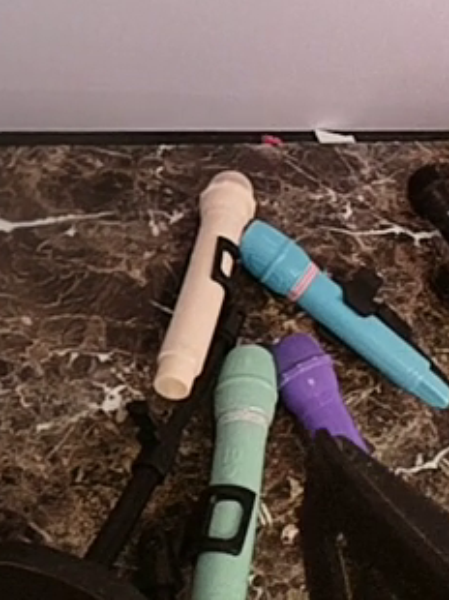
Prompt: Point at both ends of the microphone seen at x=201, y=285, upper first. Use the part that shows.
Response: x=231, y=171 and x=167, y=398

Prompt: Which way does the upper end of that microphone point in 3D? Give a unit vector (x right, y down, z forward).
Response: (0.17, -0.72, 0.68)

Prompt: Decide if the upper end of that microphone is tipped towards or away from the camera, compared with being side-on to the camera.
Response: Away from the camera.

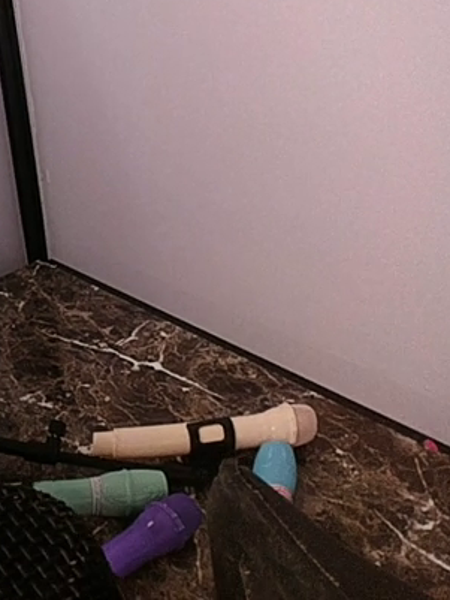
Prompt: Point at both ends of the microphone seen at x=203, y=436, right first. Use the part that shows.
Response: x=316, y=417 and x=90, y=447

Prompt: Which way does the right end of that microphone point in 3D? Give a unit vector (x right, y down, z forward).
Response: (0.96, -0.10, 0.25)

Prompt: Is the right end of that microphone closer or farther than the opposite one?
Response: Farther.

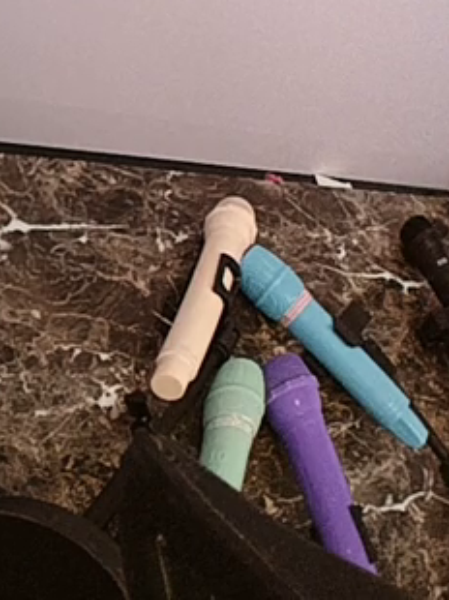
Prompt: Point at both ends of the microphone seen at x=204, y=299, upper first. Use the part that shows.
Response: x=239, y=197 and x=162, y=399

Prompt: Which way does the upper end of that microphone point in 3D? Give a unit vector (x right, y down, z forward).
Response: (0.21, -0.62, 0.75)

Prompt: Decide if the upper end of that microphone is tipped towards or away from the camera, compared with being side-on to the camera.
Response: Away from the camera.

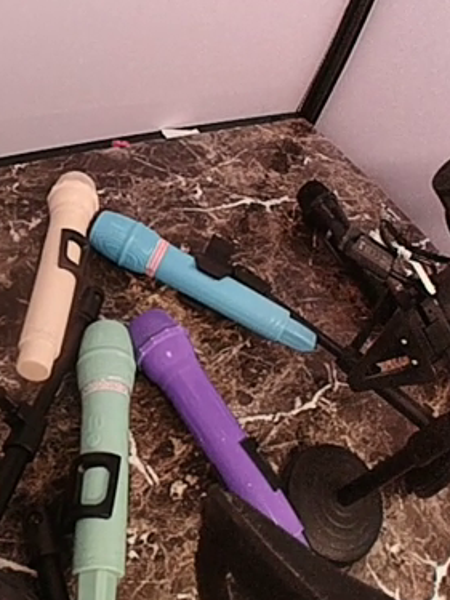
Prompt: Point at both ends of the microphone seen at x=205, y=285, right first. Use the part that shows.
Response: x=315, y=349 and x=94, y=223

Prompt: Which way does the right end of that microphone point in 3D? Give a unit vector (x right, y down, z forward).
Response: (0.87, 0.48, 0.09)

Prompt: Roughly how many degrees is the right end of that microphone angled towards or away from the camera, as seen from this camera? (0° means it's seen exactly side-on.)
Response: Away from the camera by 3°.

